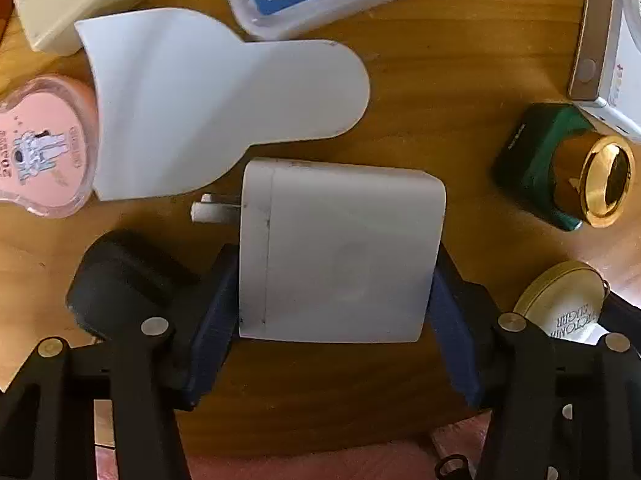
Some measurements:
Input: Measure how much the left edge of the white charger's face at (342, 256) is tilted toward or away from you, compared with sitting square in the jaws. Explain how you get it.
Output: Normal (right, down, forward): x=0.05, y=0.22, z=-0.98
Line between the fingertips: x=1.00, y=0.01, z=-0.01
Result: toward by 3°
